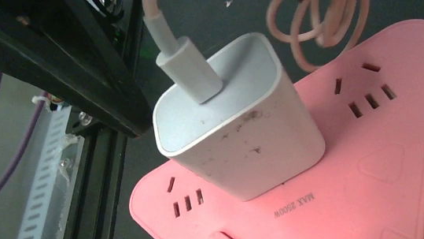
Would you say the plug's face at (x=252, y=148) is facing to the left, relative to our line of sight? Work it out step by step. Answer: Normal (right, down, forward): [0.22, 0.66, -0.71]
Result: No
